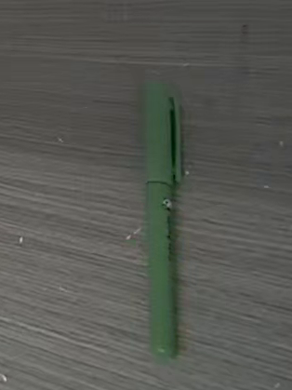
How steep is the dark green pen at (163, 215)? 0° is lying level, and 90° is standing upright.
1°
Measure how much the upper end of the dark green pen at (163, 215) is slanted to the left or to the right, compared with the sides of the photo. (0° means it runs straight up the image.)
0°
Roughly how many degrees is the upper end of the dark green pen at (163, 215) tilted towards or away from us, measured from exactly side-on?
away from us by 19°
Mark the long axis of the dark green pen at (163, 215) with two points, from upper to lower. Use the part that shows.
(162, 84) and (163, 357)
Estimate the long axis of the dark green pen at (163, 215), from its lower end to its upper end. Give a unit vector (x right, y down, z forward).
(0.07, -0.94, 0.33)
